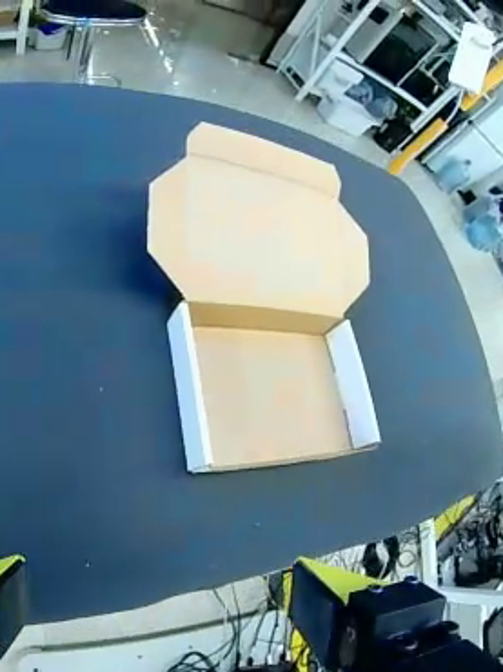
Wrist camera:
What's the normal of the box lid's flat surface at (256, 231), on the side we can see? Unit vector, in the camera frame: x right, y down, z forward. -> x=0.53, y=0.01, z=-0.85
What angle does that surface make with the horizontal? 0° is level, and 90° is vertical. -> 25°.
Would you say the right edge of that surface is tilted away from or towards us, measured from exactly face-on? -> Away from us.
